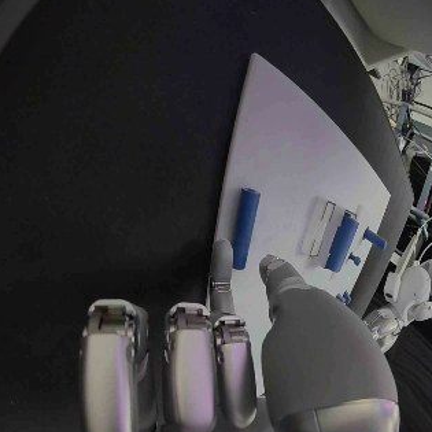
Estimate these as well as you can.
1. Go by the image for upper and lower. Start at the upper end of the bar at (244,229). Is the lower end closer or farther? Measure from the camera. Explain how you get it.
Ends: lower (236,269); upper (251,189)
Axis, upper to lower (right, down, forward): x=-0.15, y=0.96, z=0.26
Result: Farther.
